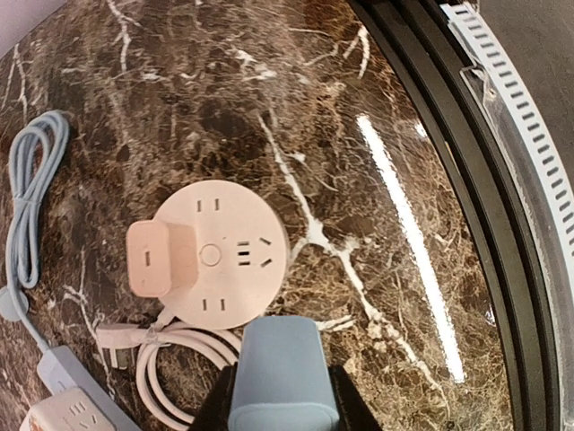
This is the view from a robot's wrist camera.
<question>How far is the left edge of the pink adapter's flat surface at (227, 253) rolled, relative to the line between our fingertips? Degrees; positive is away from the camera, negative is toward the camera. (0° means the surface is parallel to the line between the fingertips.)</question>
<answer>5</answer>
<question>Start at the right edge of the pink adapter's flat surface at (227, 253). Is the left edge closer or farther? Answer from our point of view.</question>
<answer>farther</answer>
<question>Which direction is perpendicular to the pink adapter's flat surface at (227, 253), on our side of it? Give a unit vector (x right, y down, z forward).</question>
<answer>[-0.09, -0.09, -0.99]</answer>
